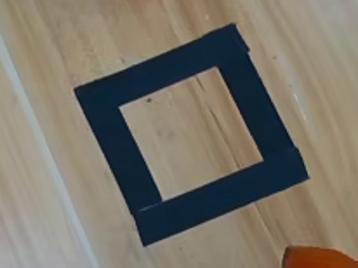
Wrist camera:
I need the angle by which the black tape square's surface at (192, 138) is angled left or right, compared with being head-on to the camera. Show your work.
Normal (right, down, forward): [0.11, -0.28, -0.95]
Result: right by 8°
